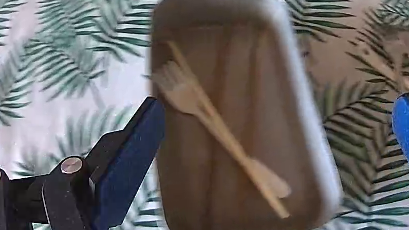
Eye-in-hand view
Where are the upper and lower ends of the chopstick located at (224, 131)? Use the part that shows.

(170, 39) and (285, 218)

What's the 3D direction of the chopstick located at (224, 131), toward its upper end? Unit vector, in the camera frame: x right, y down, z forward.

[-0.49, -0.83, 0.28]

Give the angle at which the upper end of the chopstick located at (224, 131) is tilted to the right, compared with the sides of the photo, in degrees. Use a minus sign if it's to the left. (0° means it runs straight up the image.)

-33

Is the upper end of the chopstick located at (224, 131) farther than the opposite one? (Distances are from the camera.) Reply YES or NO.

YES

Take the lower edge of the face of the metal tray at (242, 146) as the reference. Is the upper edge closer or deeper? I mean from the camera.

deeper

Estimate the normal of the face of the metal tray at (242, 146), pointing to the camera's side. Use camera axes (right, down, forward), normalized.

[-0.02, -0.32, -0.95]

